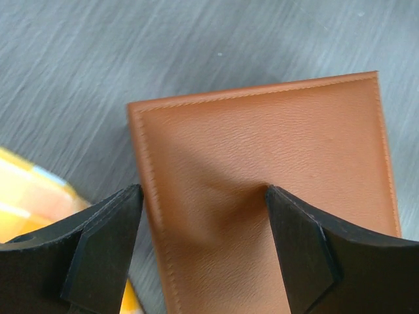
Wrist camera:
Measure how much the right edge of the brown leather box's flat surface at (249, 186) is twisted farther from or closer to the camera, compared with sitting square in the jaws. Farther by 14 degrees.
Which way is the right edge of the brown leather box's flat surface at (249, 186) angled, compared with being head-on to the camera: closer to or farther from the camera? Farther.
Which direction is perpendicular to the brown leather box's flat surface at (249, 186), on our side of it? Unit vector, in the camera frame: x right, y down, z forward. (0.24, 0.02, -0.97)
